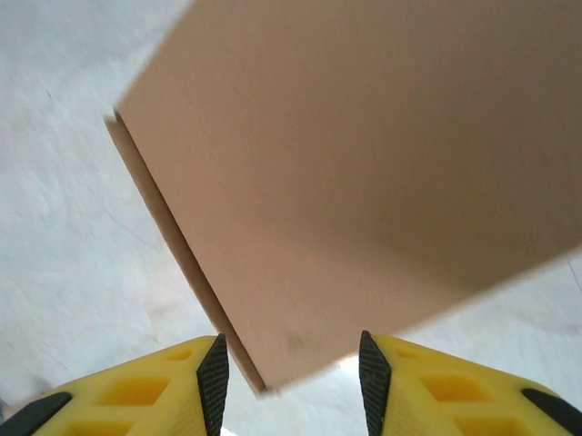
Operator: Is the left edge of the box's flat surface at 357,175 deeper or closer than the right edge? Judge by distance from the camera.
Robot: deeper
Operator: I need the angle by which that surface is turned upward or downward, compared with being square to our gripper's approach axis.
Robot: up by 21°
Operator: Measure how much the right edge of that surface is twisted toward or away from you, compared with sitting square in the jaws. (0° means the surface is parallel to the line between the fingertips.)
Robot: toward by 28°
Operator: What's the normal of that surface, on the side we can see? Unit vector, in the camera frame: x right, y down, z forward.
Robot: (-0.47, 0.09, -0.88)
